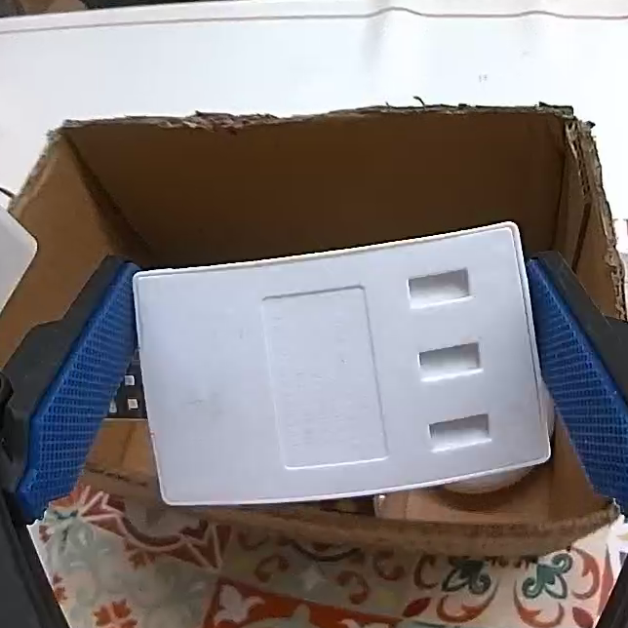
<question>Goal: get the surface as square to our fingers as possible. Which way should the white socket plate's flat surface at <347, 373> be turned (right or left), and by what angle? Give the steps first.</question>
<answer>Normal (right, down, forward): [-0.10, 0.04, -0.99]
Fingers: [0.02, -0.57, 0.82]
Result: Turn it right by 5 degrees</answer>
